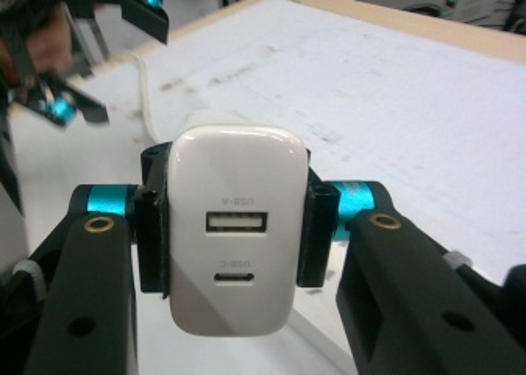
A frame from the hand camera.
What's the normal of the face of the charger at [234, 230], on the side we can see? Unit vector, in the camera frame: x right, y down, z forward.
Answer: (0.16, 0.24, -0.96)
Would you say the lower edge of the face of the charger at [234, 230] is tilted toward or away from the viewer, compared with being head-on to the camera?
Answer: Away from the viewer
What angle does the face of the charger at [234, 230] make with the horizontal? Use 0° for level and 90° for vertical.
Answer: 59°
